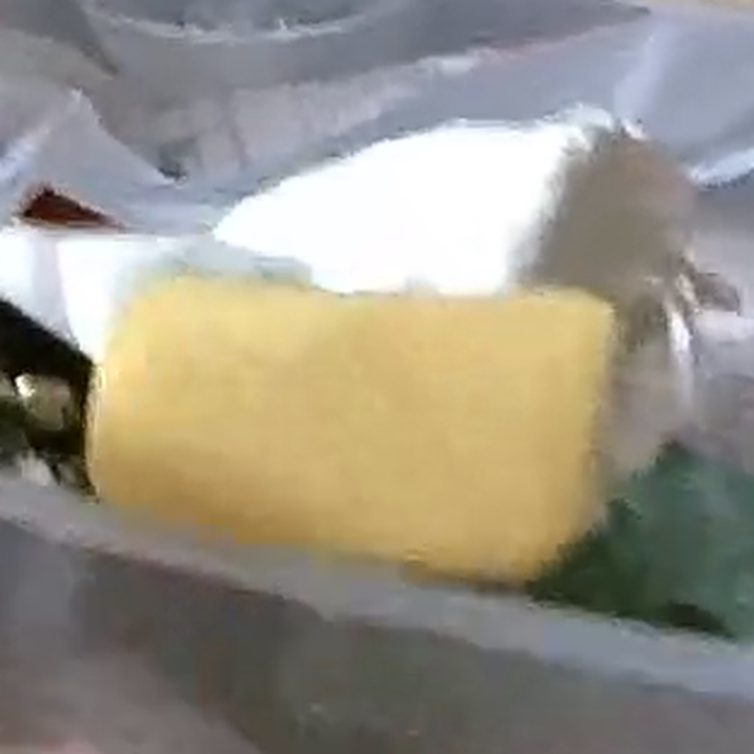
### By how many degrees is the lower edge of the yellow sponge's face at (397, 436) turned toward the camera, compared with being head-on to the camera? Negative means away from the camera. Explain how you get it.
Normal (right, down, forward): (-0.24, 0.21, -0.95)
Result: -15

